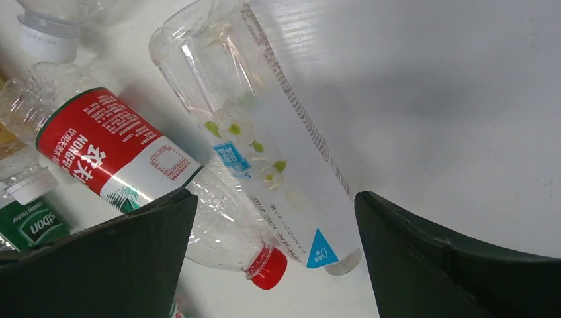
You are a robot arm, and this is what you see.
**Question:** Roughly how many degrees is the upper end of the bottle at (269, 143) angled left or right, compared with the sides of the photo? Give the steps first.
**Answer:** Ends: upper (187, 5); lower (346, 274)
Result: 31 deg left

